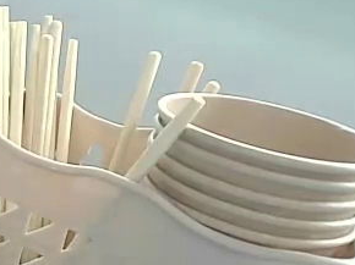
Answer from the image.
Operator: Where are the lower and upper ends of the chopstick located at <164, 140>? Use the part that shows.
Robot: <130, 180> and <201, 98>
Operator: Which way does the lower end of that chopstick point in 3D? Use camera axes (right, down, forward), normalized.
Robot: x=-0.58, y=0.71, z=0.39
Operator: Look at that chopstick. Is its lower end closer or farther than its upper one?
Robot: Farther
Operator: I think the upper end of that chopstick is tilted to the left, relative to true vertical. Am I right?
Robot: No
